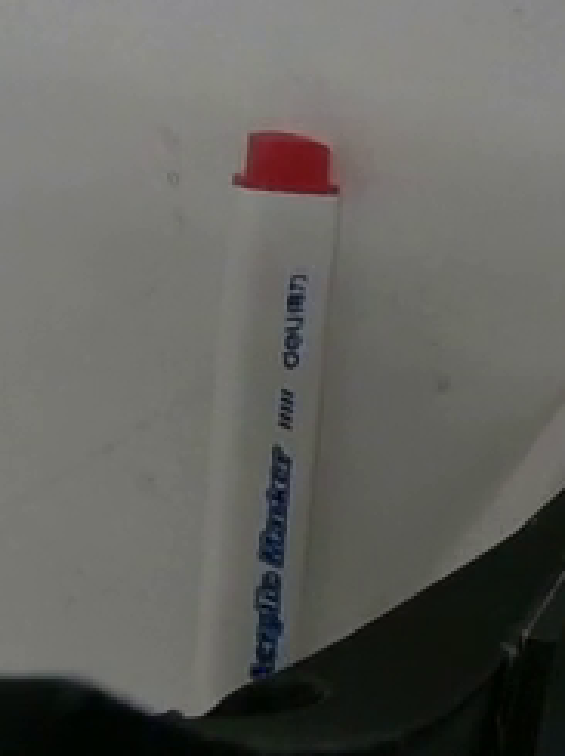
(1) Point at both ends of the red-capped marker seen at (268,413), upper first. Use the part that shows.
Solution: (296,132) and (241,704)
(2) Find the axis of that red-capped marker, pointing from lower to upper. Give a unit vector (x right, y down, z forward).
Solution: x=0.08, y=-0.98, z=-0.20
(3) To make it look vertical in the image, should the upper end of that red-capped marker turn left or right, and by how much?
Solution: Turn it 5 deg left
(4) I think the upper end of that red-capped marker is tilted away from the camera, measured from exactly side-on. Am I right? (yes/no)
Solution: No
